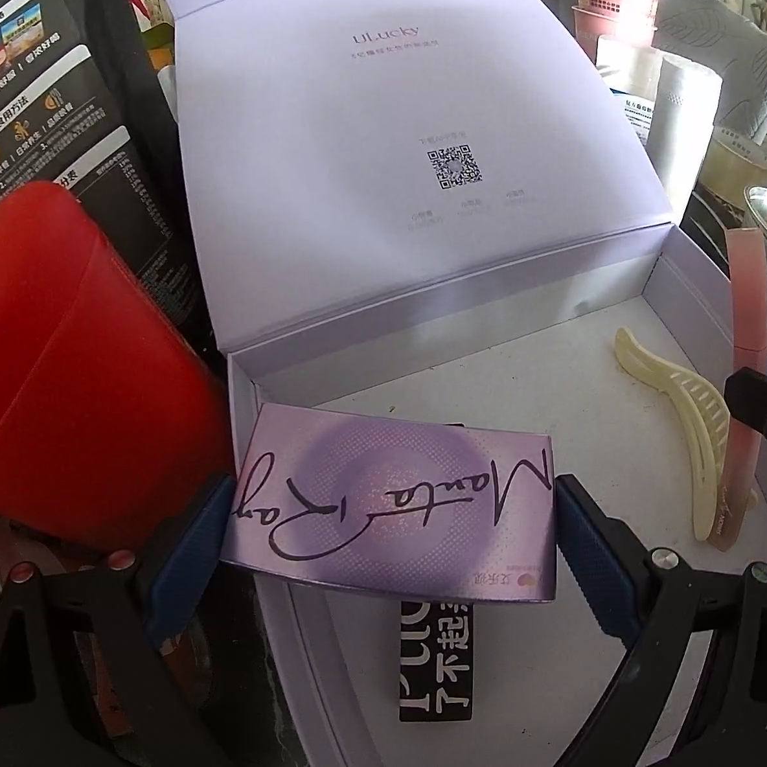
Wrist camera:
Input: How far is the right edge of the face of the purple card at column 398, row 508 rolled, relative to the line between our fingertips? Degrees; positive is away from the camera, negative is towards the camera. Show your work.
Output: Normal (right, down, forward): (-0.03, -0.52, -0.85)
Line between the fingertips: (1.00, 0.01, 0.00)
Result: -2
